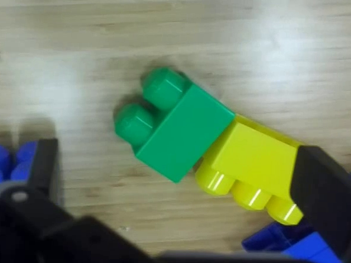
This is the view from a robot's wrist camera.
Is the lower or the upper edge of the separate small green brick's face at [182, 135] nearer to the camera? upper
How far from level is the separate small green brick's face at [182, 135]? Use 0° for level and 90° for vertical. 1°
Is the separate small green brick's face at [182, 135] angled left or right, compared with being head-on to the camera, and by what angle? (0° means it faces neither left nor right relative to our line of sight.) right by 15°
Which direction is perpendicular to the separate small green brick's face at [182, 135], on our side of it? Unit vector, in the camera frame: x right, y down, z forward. [0.22, 0.39, -0.90]
